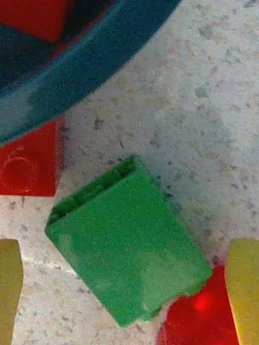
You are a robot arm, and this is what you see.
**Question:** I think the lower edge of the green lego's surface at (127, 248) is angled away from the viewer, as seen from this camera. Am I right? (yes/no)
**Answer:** yes

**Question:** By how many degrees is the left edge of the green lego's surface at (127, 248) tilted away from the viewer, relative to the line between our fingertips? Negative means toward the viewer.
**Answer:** 0

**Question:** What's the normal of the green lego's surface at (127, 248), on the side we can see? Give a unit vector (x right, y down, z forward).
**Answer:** x=0.02, y=0.35, z=-0.94

